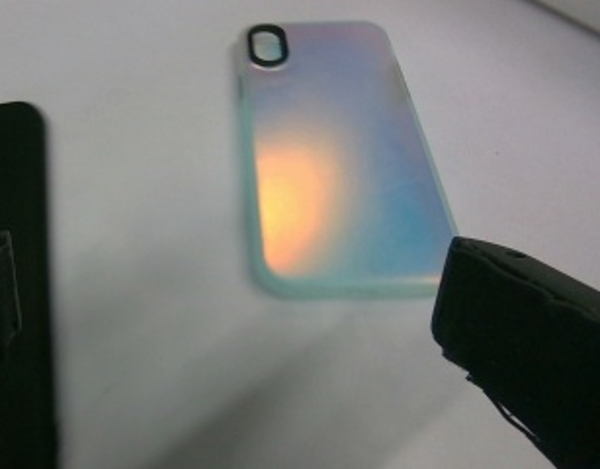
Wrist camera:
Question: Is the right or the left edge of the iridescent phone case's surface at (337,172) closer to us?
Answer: left

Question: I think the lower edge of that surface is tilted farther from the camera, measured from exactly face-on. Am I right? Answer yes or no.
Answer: no

